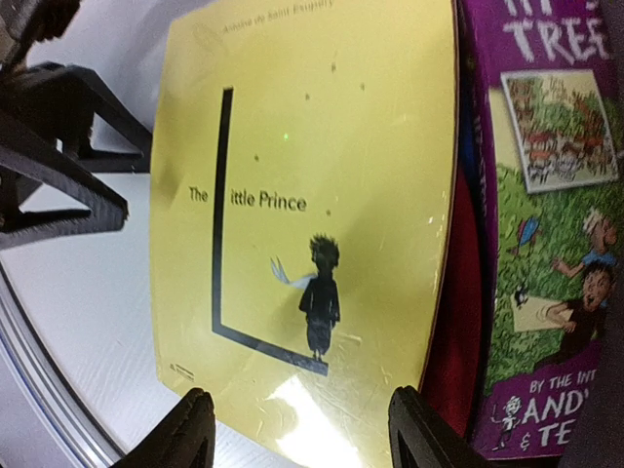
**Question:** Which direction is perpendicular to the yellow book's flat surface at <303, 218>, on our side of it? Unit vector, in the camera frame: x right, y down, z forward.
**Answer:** [-0.45, 0.08, -0.89]

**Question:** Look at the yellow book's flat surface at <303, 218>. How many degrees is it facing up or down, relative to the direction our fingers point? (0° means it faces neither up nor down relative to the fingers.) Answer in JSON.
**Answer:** {"direction": "up", "degrees": 22}

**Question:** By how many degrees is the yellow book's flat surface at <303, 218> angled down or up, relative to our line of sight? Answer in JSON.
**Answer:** {"direction": "down", "degrees": 2}

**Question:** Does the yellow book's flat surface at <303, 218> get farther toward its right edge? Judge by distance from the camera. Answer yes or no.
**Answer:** No

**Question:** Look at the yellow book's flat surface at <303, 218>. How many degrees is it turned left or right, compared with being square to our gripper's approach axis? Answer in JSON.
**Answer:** {"direction": "left", "degrees": 29}

